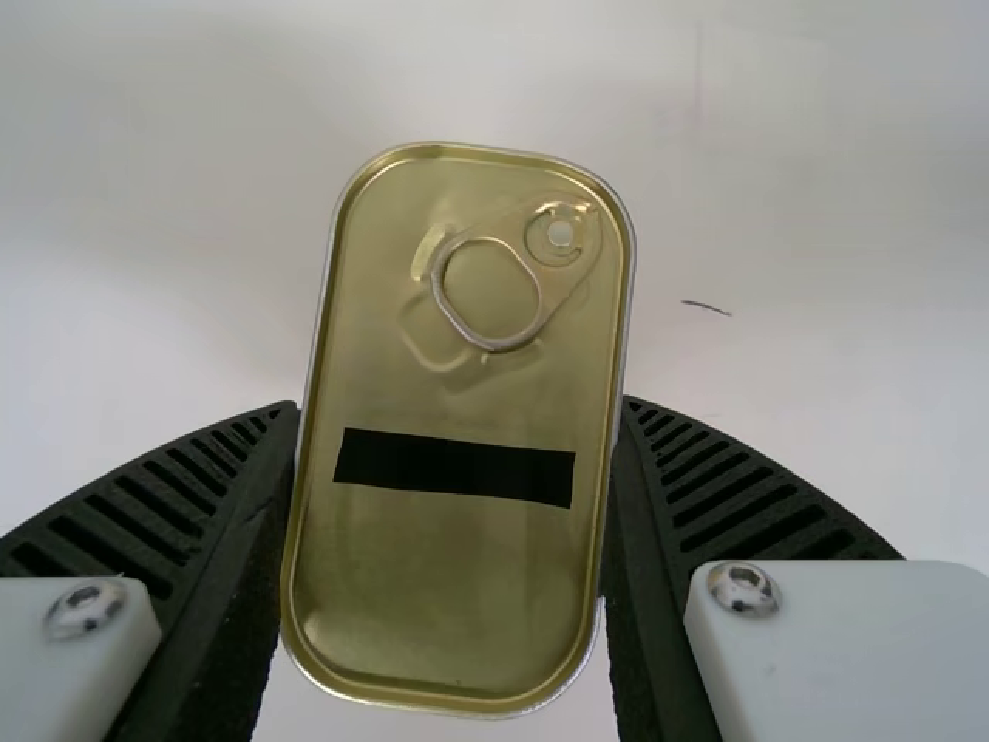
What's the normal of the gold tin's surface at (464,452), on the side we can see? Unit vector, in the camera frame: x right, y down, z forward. (0.01, -0.10, -0.99)
